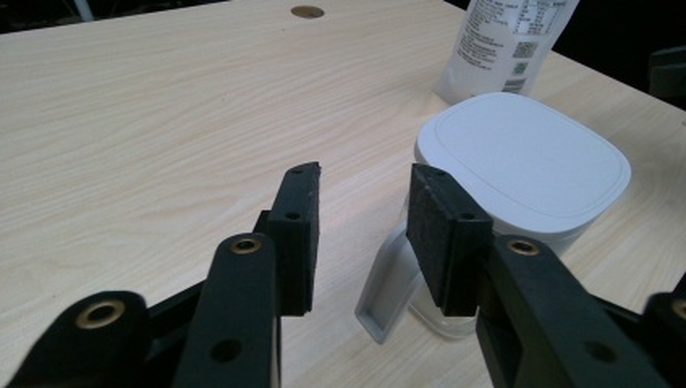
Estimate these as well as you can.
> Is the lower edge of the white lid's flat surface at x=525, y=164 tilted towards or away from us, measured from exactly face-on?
towards
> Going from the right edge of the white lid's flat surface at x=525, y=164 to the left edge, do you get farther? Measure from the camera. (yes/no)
no
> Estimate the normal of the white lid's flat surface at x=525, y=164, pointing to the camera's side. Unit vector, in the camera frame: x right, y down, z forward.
[0.09, -0.67, -0.74]
